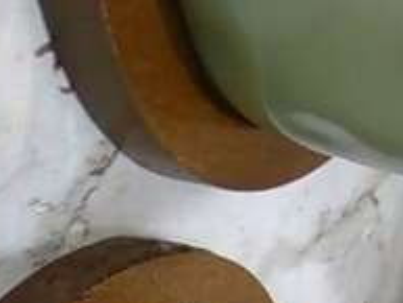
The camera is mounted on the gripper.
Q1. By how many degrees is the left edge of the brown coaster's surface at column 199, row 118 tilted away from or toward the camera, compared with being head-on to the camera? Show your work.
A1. Normal (right, down, forward): (0.76, 0.25, -0.60)
Result: Toward by 51 deg.

